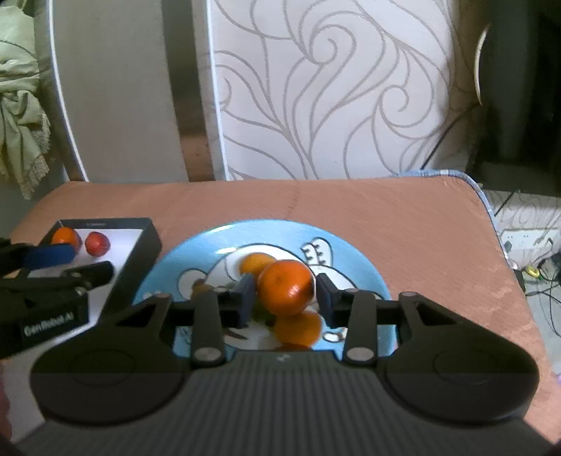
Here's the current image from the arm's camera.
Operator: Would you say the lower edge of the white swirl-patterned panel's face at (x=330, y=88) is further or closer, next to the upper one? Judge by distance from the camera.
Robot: Further.
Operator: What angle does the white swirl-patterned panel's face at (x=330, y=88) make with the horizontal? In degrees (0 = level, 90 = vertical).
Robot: 89°.
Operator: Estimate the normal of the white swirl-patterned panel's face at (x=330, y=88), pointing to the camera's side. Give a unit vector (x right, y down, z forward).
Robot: (-0.07, 0.64, -0.76)
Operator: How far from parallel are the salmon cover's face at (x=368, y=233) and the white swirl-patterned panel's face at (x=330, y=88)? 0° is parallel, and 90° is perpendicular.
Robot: 90°.
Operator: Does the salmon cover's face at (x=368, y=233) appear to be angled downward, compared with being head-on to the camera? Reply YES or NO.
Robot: NO
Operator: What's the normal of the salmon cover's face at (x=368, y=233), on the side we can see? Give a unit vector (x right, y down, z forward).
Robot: (-0.03, -0.77, -0.64)
